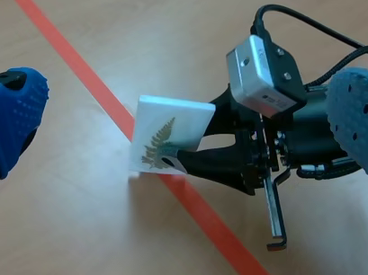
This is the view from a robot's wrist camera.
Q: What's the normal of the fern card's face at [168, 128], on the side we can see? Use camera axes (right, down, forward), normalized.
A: (-0.01, 0.80, -0.60)
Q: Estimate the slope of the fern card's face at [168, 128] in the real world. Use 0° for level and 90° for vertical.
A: 84 deg
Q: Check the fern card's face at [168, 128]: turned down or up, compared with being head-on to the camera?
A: Down
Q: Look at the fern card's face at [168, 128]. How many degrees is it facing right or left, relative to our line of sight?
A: Left by 3 deg
